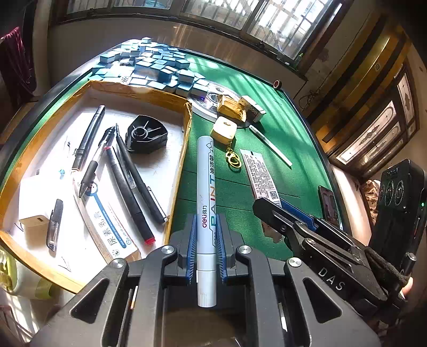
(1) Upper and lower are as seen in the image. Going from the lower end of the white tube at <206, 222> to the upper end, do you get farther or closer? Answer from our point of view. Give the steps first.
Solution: Ends: upper <205, 135>; lower <206, 307>
Axis, lower to upper (right, down, forward): [-0.03, -0.89, 0.45]
Result: Farther
